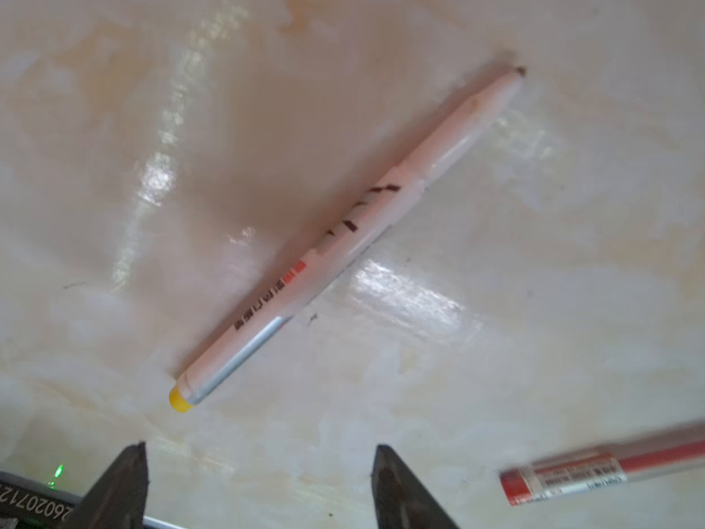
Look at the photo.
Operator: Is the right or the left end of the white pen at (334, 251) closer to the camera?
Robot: The right end.
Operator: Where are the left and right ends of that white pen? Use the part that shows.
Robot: (172, 405) and (525, 70)
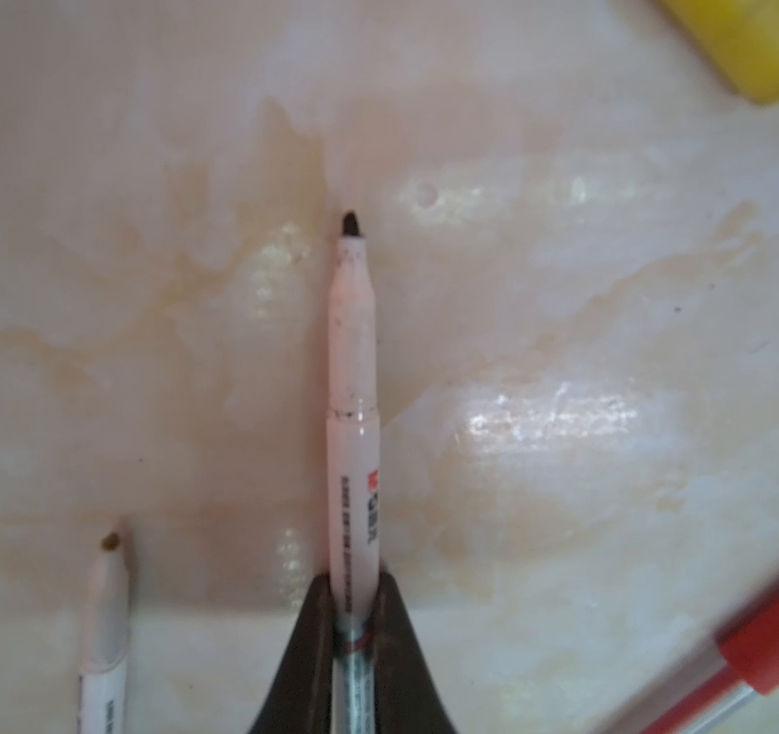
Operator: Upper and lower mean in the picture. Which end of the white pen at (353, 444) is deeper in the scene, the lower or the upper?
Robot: The lower end.
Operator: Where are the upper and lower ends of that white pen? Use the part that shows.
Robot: (351, 211) and (355, 733)
